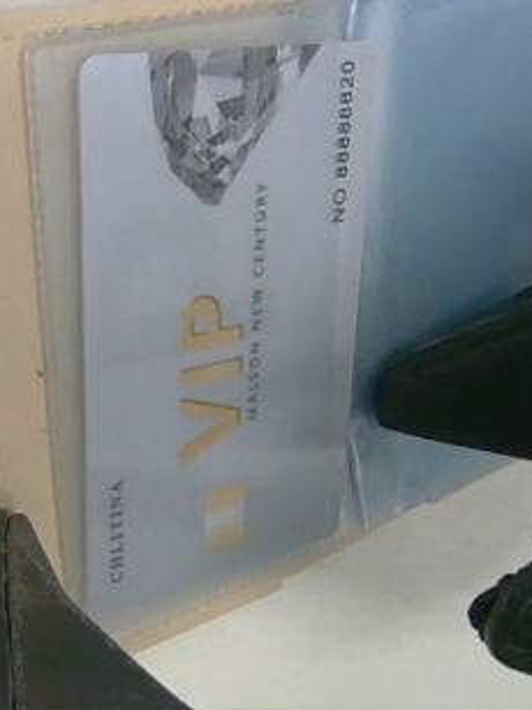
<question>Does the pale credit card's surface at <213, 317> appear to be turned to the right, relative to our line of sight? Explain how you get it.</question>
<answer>Normal (right, down, forward): x=0.66, y=0.20, z=-0.72
Result: yes</answer>
